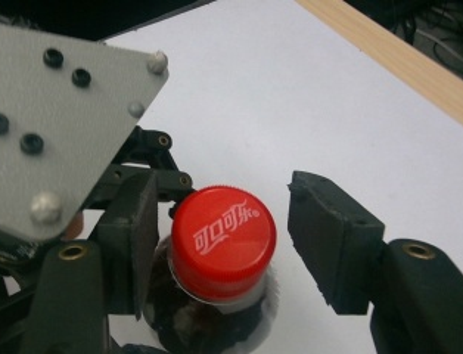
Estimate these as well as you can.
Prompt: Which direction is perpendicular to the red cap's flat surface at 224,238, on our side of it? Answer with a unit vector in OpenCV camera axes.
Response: x=0.10, y=-0.46, z=-0.88

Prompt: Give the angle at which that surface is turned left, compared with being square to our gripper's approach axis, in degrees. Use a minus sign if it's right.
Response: 1

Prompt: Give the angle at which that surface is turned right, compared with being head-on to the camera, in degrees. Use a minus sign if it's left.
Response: 5

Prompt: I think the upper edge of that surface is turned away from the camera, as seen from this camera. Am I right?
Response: yes

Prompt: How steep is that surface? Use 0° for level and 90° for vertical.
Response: 3°

